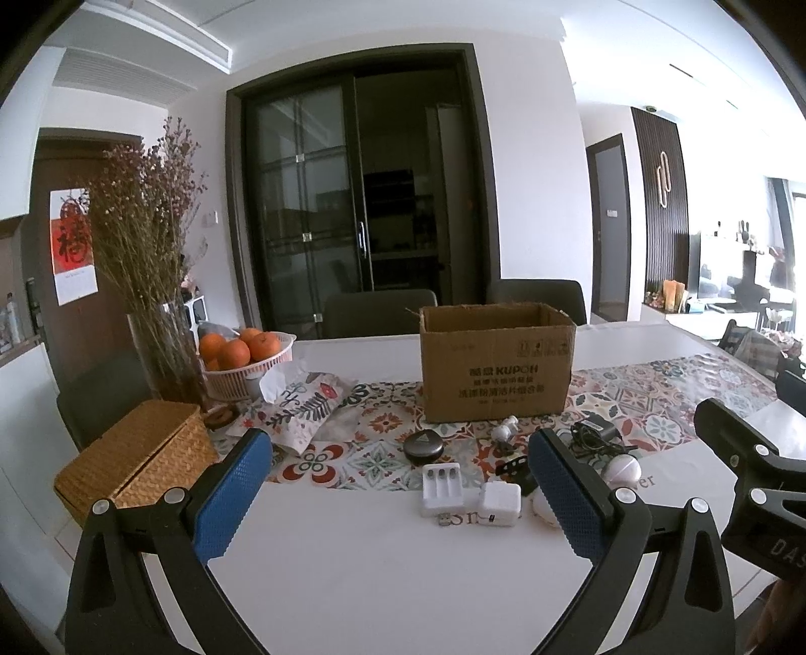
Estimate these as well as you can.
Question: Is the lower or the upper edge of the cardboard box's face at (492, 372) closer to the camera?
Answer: The upper edge

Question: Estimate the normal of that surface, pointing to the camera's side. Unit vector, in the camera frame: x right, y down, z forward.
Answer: [-0.11, 0.31, -0.94]

